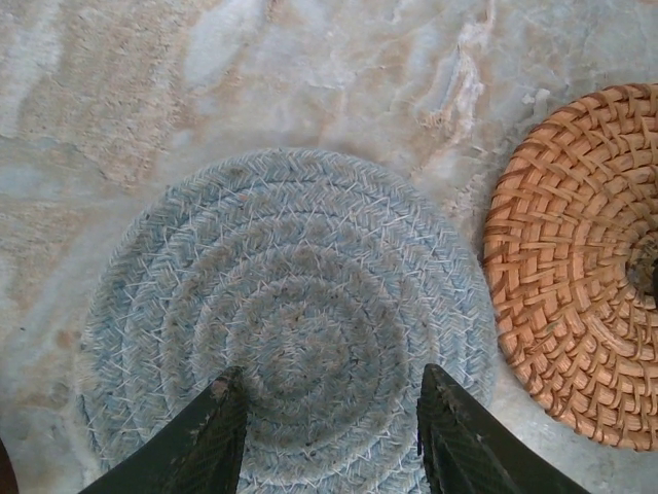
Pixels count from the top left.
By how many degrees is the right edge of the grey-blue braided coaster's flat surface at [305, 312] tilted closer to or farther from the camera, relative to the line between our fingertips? 9° farther from the camera
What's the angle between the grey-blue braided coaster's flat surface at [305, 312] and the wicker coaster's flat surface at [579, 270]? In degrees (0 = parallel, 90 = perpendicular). 0°
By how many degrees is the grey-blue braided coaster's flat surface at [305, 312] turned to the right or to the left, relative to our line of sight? 6° to the right
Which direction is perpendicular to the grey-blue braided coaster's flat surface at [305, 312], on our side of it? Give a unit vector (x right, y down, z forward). x=0.15, y=-0.02, z=-0.99
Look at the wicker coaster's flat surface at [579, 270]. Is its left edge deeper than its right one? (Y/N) N
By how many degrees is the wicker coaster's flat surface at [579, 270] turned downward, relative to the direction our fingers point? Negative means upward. -28
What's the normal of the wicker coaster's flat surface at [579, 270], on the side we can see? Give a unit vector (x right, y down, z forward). x=0.16, y=-0.01, z=-0.99
